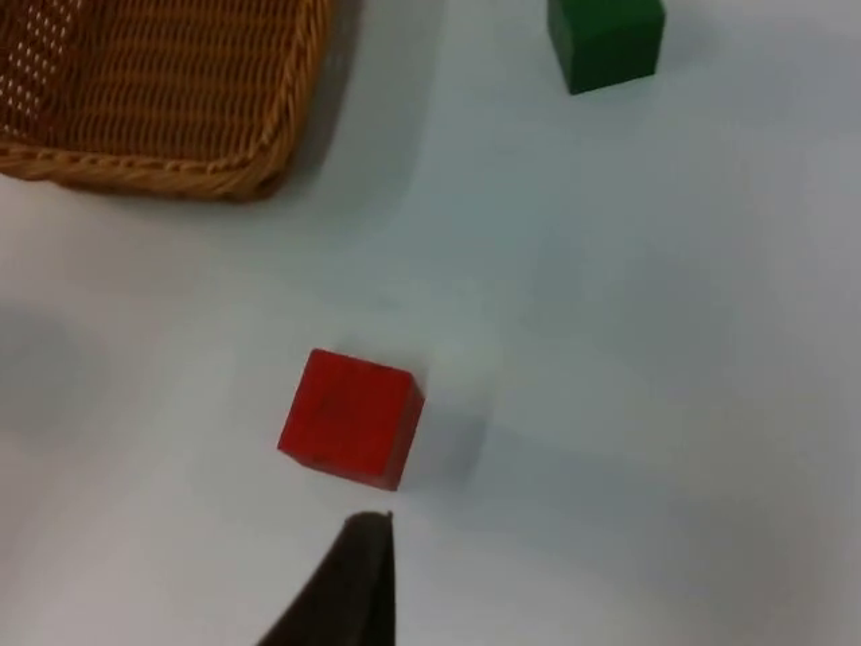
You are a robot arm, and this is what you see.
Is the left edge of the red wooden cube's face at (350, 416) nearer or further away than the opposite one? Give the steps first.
Normal (right, down, forward): [-0.13, -0.35, -0.93]
Result: Further away

